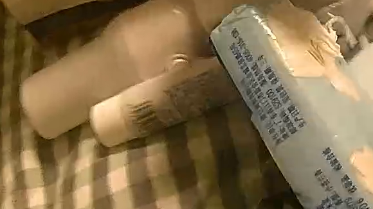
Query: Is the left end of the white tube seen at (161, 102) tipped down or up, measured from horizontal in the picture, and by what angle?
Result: Down by 22°
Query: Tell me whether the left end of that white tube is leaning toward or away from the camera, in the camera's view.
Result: Away
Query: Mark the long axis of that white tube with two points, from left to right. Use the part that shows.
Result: (93, 131) and (230, 74)
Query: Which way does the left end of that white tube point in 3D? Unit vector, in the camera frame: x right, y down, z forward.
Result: x=-0.91, y=0.36, z=0.19
